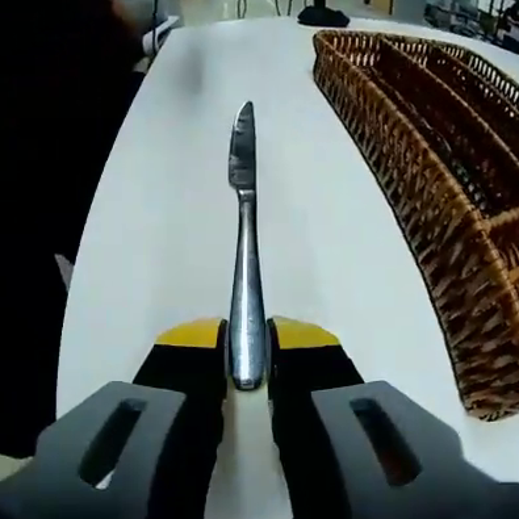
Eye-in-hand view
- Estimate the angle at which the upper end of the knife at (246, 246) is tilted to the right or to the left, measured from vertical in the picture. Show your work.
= Ends: upper (242, 101); lower (249, 389)
Result: left by 1°
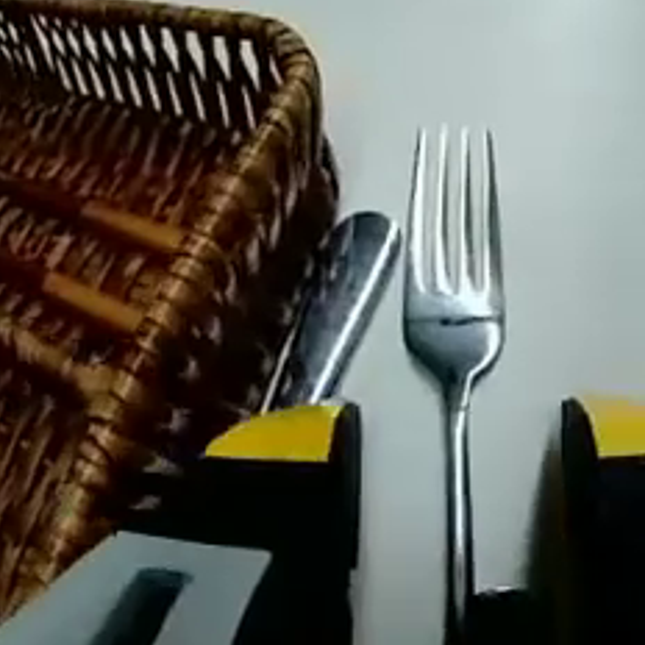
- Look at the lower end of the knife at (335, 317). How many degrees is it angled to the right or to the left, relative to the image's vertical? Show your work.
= Ends: lower (291, 423); upper (381, 212)
Result: left by 23°
